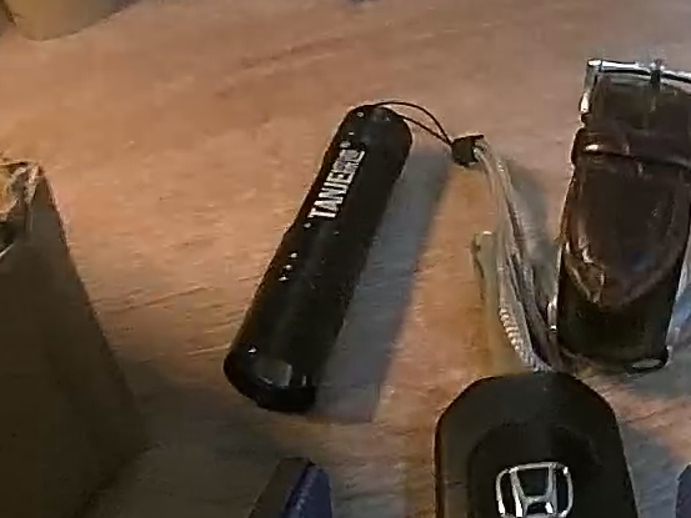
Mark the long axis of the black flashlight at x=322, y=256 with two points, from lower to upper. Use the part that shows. x=256, y=404 and x=392, y=110
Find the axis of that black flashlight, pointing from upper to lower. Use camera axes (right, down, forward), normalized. [-0.32, 0.73, -0.60]
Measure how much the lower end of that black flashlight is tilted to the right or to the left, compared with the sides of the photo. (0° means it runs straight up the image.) 25° left
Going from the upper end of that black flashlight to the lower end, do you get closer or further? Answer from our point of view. Closer
